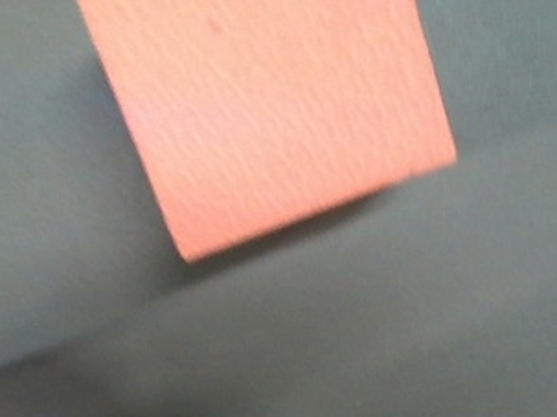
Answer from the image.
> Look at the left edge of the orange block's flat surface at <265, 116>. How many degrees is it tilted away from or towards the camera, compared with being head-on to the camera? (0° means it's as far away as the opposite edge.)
1° towards
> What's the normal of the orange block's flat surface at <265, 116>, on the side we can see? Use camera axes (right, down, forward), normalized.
[0.03, 0.02, -1.00]
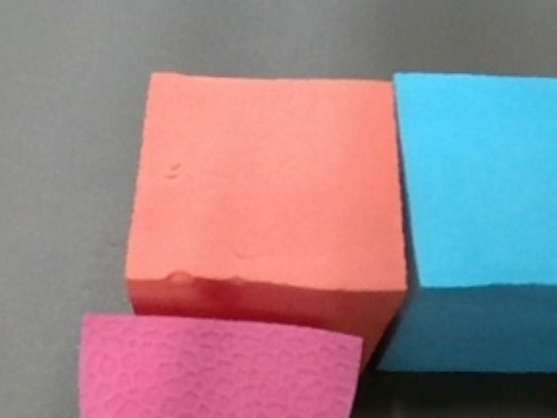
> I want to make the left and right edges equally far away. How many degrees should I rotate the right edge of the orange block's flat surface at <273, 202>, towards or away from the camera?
turn it 4° towards the camera
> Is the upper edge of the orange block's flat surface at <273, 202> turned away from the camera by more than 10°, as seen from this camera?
yes
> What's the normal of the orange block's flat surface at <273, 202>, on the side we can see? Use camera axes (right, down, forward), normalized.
[0.06, -0.52, -0.85]
